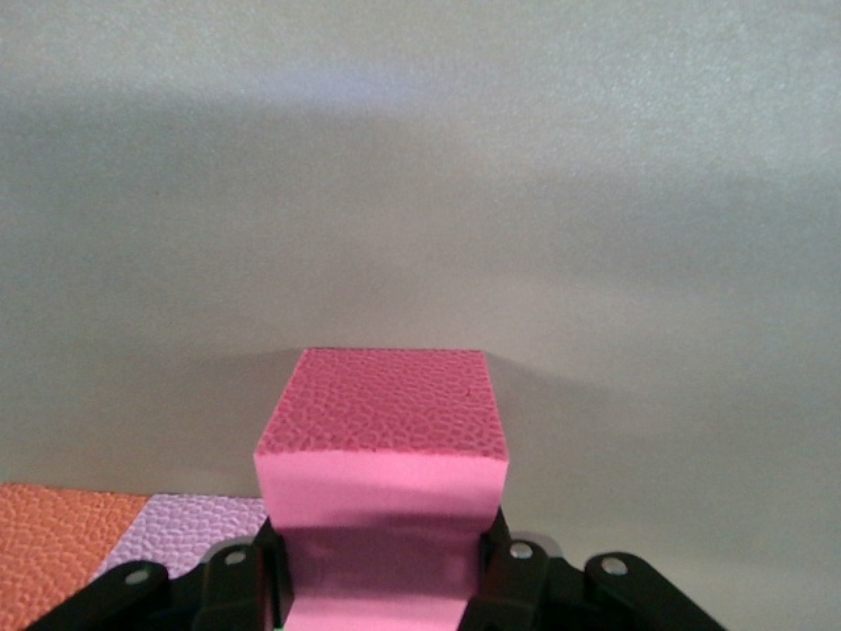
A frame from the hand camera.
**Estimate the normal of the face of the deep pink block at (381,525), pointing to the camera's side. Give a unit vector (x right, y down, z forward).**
[0.00, 0.36, -0.93]

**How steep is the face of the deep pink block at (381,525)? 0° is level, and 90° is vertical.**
2 degrees

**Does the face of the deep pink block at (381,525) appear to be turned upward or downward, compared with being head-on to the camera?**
Down

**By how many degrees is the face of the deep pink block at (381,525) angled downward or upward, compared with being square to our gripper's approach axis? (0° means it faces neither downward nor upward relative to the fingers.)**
15 degrees down

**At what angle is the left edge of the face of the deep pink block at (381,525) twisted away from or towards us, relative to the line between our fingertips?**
0 degrees

